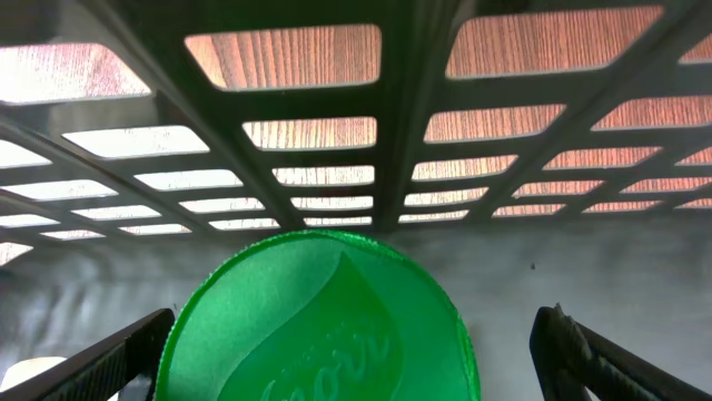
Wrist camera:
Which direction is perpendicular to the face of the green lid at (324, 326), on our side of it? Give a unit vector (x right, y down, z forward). x=0.01, y=-0.25, z=-0.97
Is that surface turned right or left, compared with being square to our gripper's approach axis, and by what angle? 0 degrees
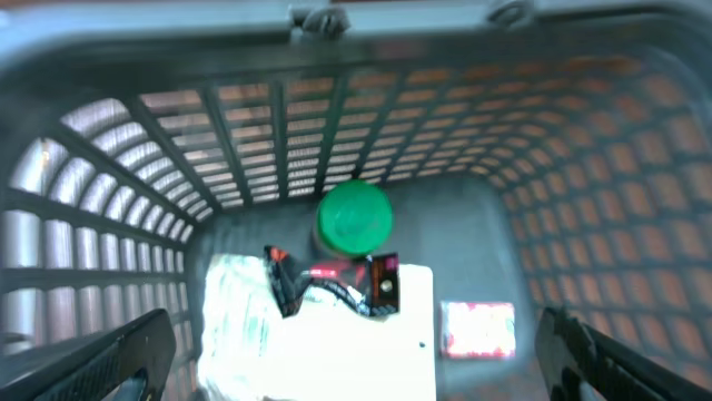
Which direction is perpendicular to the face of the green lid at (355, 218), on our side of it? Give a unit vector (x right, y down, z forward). x=0.16, y=-0.25, z=-0.95
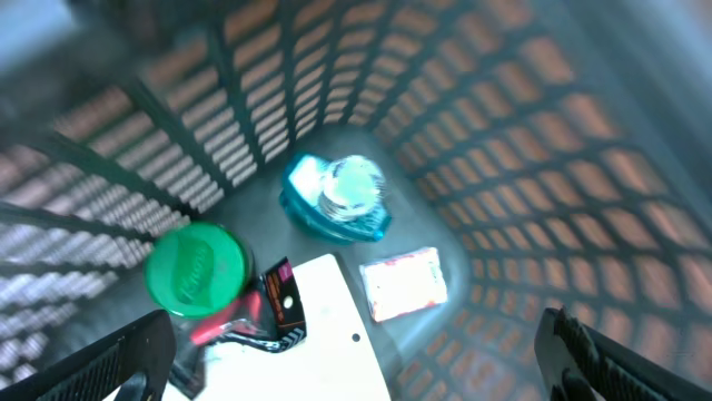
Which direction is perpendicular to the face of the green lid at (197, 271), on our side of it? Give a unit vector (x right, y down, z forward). x=0.18, y=-0.13, z=-0.98
